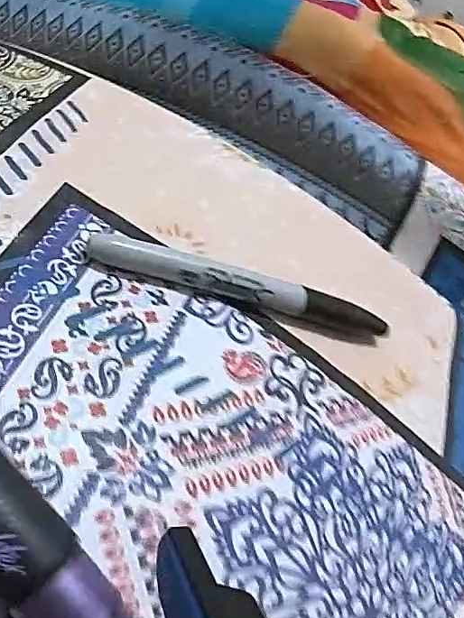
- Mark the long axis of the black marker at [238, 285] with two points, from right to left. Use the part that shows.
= [387, 332] and [86, 246]
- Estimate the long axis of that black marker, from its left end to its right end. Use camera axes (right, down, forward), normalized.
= (0.87, 0.22, 0.44)
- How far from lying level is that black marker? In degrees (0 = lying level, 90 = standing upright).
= 1°
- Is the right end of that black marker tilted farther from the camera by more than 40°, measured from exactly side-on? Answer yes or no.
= no
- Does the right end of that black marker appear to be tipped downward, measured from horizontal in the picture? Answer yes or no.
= yes
